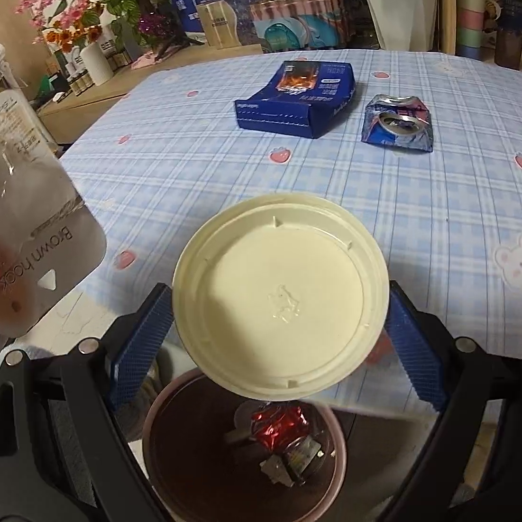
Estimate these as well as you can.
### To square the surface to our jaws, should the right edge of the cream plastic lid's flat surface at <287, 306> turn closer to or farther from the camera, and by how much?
turn it farther from the camera by 9 degrees

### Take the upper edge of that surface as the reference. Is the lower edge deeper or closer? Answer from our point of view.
closer

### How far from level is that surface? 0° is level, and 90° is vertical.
9 degrees

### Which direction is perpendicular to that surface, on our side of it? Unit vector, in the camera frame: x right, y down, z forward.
x=-0.21, y=-0.38, z=-0.90

